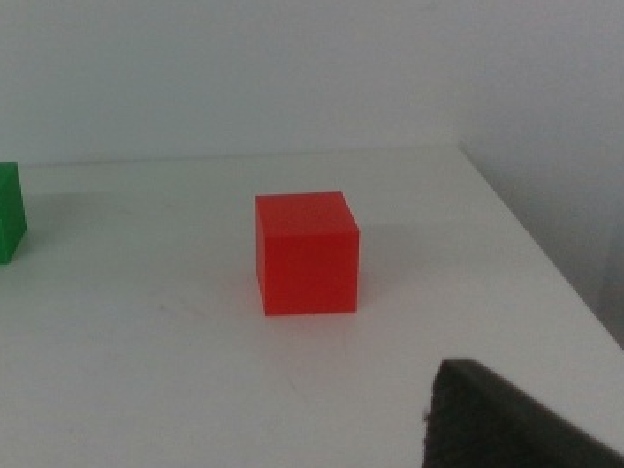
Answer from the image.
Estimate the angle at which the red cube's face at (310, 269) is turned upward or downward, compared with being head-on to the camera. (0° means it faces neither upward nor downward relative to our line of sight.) 39° down.
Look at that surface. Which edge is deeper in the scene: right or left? Right.
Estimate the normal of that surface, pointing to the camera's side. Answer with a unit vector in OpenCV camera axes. [0.16, 0.58, -0.80]
